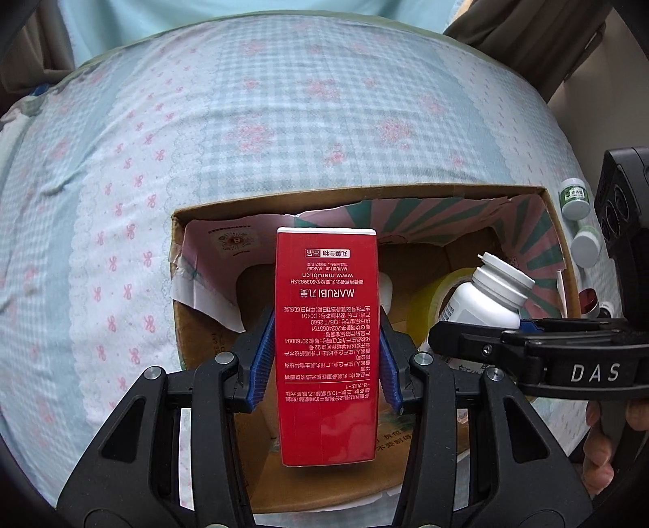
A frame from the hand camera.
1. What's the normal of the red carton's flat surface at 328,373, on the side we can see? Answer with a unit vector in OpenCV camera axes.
[0.08, -0.24, -0.97]
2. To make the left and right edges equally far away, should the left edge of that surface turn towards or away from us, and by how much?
Turn it 6 degrees away from us.
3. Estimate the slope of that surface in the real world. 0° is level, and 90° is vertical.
4 degrees.
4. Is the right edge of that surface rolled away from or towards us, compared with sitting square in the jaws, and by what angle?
4 degrees away from us.
